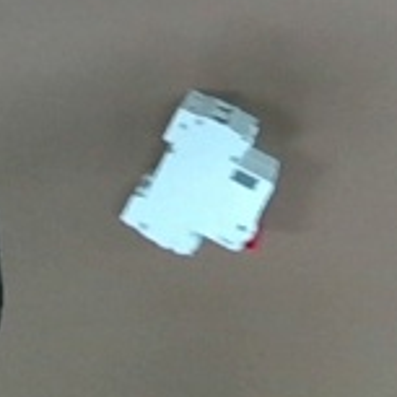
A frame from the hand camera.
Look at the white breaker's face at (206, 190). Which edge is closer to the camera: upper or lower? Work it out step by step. Normal (right, down, forward): x=-0.14, y=0.38, z=-0.92
Result: Upper.
